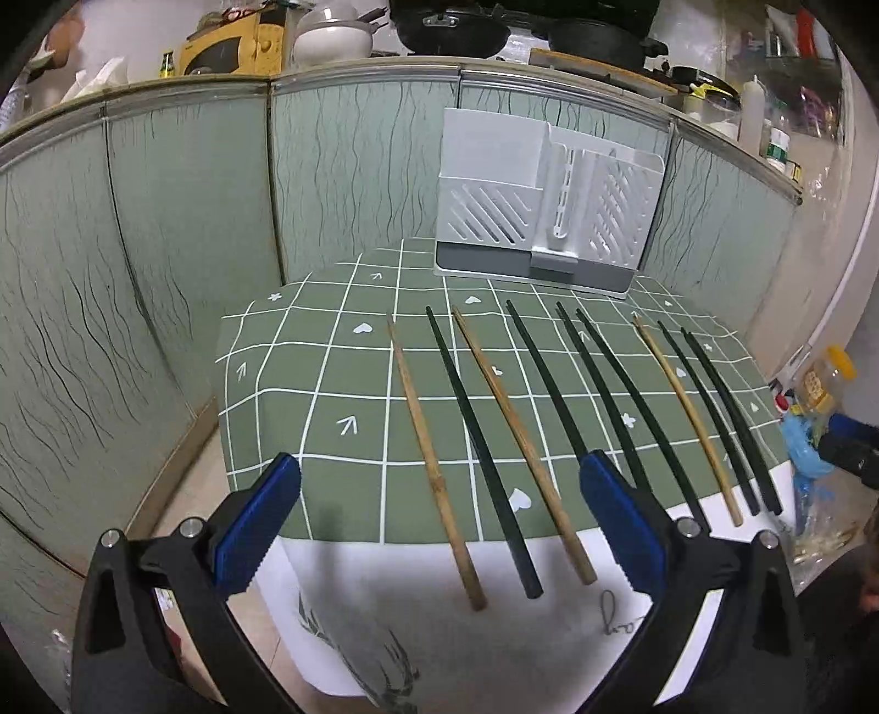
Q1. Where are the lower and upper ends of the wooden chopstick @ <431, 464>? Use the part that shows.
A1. <480, 610> and <388, 315>

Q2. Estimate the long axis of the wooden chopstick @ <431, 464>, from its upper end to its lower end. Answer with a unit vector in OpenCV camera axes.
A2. [0.27, 0.63, -0.73]

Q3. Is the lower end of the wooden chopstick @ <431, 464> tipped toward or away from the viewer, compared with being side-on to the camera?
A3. Toward the viewer.

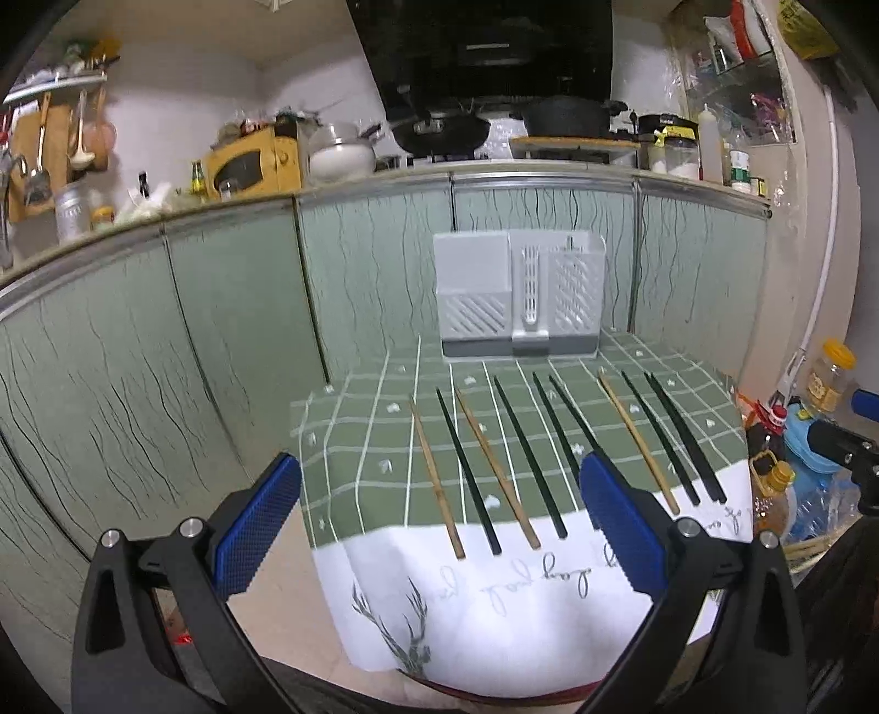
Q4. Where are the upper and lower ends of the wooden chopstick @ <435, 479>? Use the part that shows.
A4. <410, 398> and <461, 559>

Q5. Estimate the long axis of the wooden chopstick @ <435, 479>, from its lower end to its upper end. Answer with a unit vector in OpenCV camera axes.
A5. [-0.23, -0.41, 0.88]

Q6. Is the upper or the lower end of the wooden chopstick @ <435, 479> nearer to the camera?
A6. The lower end.

